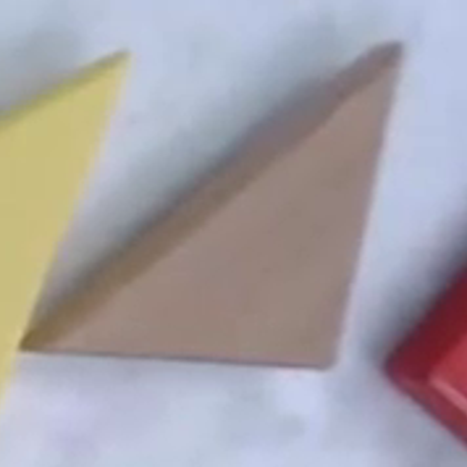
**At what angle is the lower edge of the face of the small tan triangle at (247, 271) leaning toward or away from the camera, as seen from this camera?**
away from the camera by 4°

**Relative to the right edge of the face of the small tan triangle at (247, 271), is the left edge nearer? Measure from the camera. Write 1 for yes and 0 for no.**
1

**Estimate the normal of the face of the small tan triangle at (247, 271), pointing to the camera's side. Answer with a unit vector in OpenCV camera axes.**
x=0.42, y=0.03, z=-0.91

